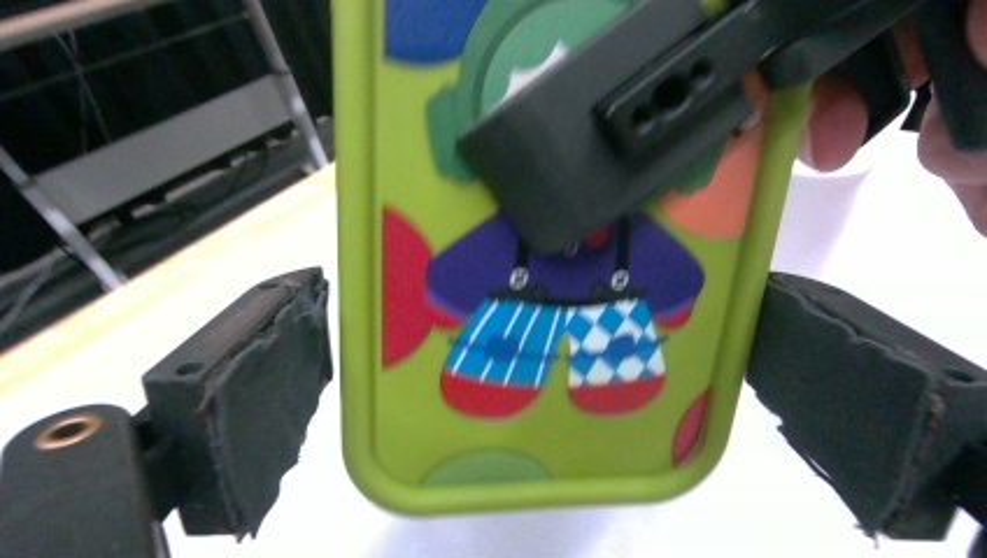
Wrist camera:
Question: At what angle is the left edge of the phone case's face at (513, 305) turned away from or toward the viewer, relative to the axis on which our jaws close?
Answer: 7 degrees toward the viewer

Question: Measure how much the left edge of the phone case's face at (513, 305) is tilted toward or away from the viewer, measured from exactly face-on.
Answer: 10 degrees toward the viewer

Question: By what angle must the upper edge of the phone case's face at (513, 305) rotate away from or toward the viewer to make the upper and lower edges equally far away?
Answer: Turn it 20 degrees away from the viewer

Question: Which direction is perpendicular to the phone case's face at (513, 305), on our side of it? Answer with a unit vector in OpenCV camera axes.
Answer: [0.13, 0.29, -0.95]

